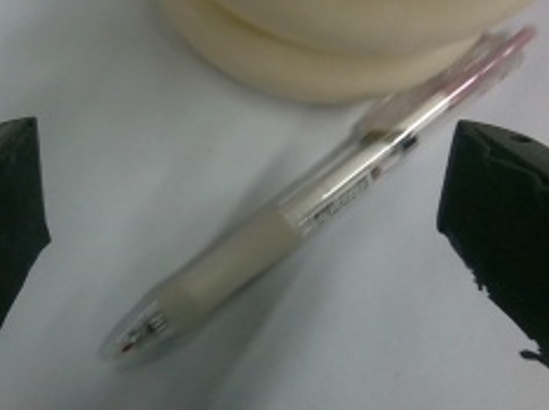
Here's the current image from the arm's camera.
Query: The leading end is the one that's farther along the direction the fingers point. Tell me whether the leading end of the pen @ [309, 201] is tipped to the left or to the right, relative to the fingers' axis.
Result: right
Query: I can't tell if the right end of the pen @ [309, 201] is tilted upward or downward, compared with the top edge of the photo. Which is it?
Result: up
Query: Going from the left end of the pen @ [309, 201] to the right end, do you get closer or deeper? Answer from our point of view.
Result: deeper
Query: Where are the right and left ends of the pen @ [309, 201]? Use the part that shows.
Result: [526, 24] and [108, 362]
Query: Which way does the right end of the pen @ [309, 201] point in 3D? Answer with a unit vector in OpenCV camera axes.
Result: [0.76, -0.61, 0.23]
